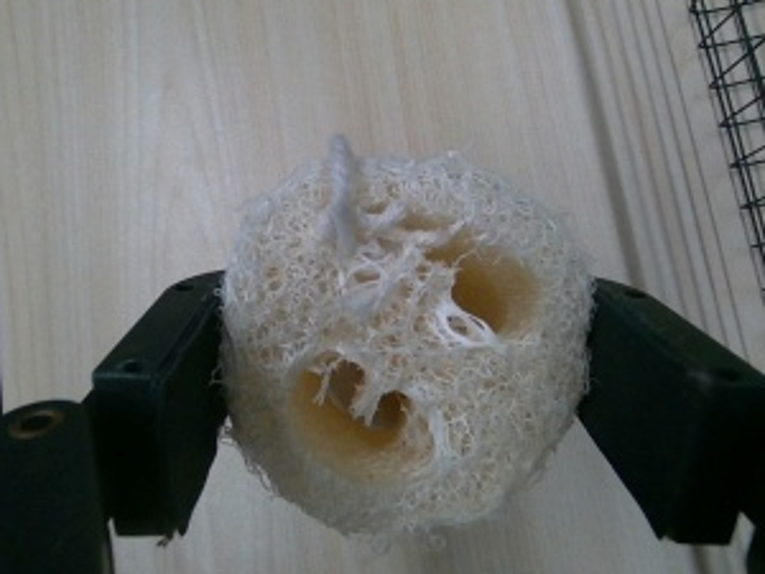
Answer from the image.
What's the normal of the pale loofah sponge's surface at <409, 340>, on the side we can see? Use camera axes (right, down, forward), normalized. [0.05, 0.10, -0.99]
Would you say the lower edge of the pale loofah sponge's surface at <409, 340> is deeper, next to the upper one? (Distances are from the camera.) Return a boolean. true
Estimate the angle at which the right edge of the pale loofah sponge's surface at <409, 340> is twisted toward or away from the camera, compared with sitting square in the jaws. 1 degree toward
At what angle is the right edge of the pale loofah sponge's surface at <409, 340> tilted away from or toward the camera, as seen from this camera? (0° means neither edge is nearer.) 6 degrees away
